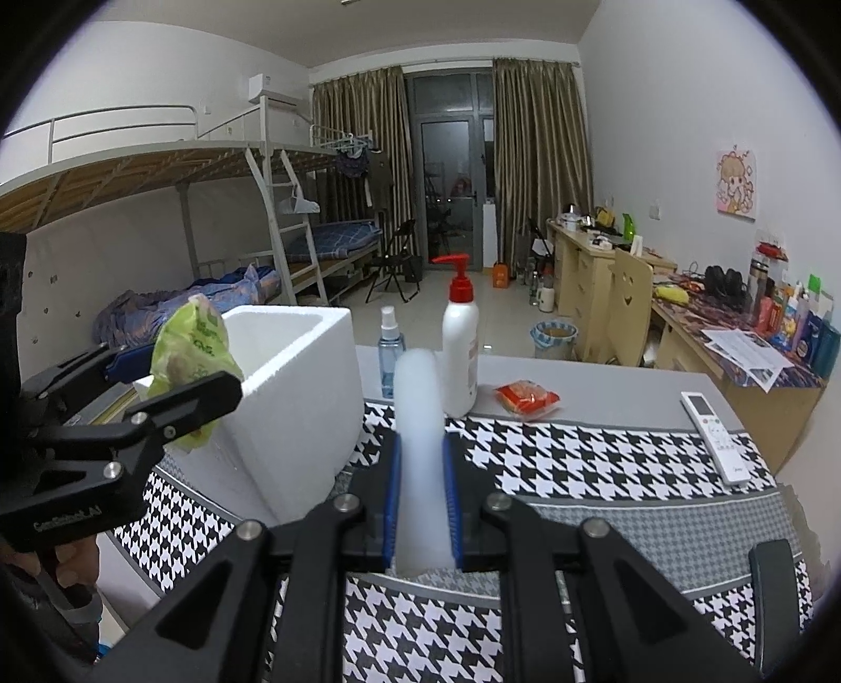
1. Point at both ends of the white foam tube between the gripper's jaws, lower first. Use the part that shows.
x=427, y=575 and x=416, y=349
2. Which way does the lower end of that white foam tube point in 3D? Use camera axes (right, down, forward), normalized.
x=0.04, y=0.66, z=-0.75
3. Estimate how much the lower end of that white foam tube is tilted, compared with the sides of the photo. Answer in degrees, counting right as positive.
3
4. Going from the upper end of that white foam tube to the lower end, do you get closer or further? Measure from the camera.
Closer
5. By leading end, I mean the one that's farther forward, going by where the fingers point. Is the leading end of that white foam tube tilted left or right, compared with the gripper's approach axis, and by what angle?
Left by 3 deg
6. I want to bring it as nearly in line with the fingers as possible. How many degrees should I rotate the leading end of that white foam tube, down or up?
Turn it down by 30 deg
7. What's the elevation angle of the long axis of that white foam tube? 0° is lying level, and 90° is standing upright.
15 deg
